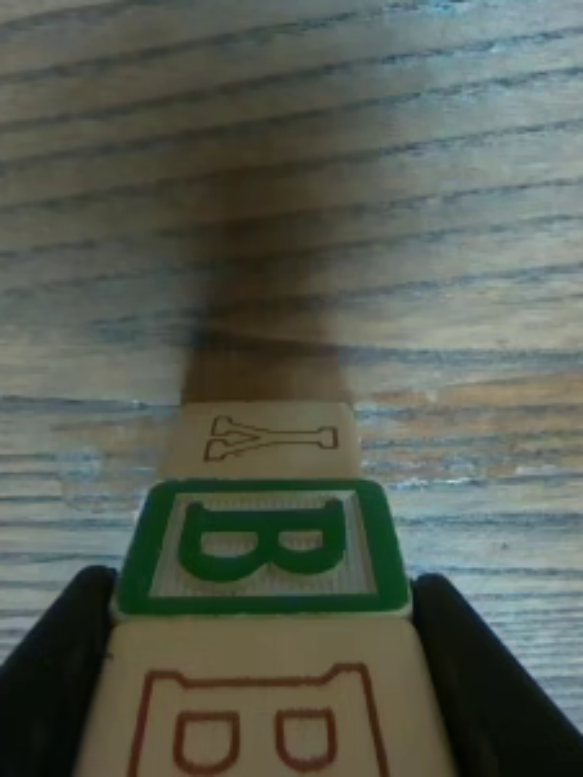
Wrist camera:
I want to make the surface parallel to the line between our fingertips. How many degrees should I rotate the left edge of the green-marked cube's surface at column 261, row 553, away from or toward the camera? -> Turn it 1° away from the camera
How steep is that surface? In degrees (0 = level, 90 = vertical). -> 86°
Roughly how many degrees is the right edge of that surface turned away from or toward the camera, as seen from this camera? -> 1° away
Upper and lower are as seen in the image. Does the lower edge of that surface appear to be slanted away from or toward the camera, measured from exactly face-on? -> Toward
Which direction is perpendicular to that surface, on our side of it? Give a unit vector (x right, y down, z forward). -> (0.03, -0.92, -0.40)
